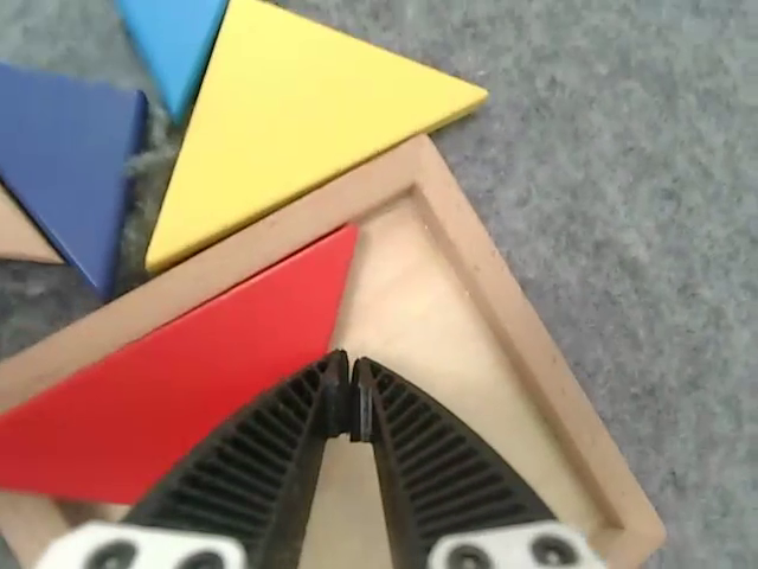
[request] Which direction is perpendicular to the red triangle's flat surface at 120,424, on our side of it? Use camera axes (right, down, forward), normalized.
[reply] x=0.39, y=-0.10, z=-0.92
